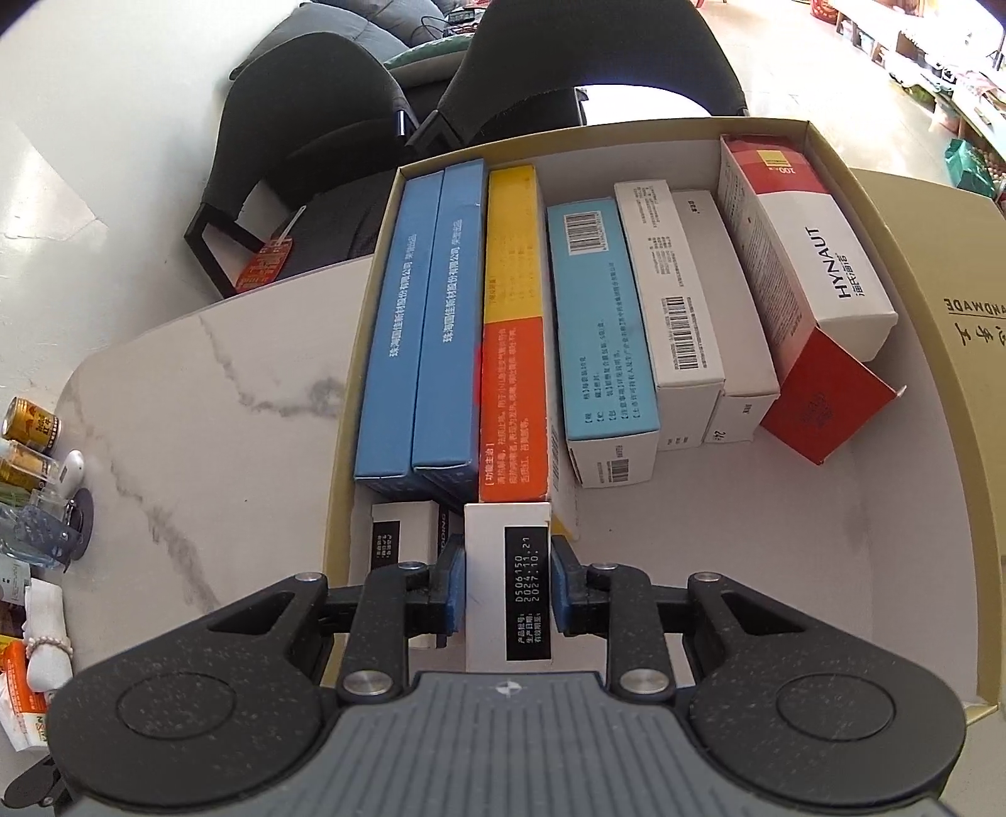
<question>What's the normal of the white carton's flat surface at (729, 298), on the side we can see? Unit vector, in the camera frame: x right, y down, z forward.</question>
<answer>[-0.19, -0.41, -0.89]</answer>
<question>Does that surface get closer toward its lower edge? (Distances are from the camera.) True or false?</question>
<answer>True</answer>
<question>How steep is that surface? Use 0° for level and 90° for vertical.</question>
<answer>4°</answer>
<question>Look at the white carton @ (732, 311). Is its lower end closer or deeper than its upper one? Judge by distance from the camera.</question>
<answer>Closer</answer>
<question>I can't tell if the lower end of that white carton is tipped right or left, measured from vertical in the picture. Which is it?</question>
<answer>Right</answer>
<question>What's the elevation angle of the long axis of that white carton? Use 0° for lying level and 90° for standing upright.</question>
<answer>3°</answer>
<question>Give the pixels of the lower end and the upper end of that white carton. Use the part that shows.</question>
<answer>(759, 438) and (693, 187)</answer>
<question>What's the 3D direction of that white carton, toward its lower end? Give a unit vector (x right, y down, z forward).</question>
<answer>[-0.01, 0.92, -0.39]</answer>
